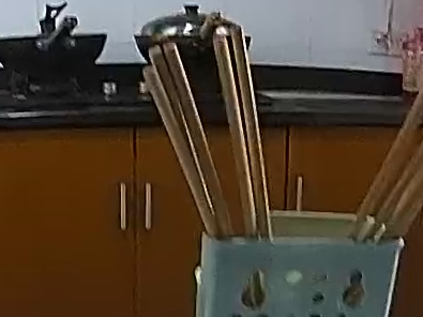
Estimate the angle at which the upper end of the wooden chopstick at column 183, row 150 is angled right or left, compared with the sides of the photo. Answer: 22° left
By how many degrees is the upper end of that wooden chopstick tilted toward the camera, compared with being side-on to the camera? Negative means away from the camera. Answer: 28
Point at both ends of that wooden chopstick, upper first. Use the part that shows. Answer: column 148, row 64 and column 217, row 238
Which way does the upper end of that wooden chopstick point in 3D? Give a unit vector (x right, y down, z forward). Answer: (-0.30, -0.82, -0.48)
